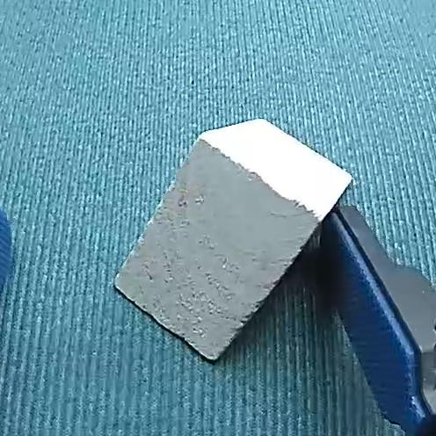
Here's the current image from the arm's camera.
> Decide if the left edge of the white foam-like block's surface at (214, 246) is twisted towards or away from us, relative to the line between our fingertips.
away
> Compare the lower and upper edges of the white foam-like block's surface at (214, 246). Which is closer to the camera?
upper
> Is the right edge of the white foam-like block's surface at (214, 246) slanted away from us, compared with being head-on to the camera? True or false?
false
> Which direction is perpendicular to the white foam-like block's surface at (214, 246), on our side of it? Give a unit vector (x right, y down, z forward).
[-0.41, 0.29, -0.86]
